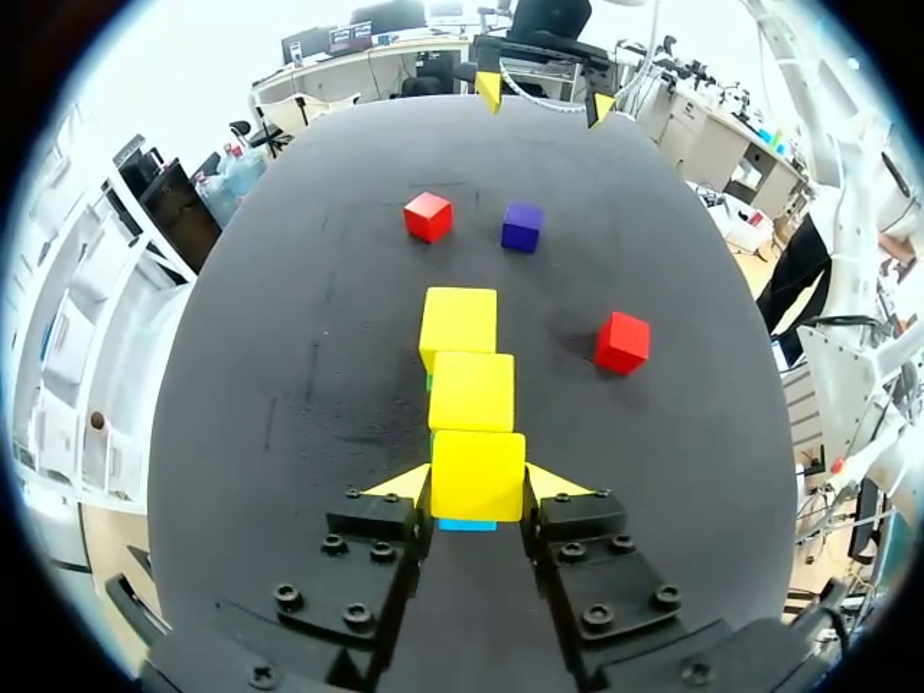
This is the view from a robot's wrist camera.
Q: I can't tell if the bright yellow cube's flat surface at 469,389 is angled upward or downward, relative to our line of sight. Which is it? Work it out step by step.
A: Normal (right, down, forward): [-0.01, -0.42, -0.91]
Result: up
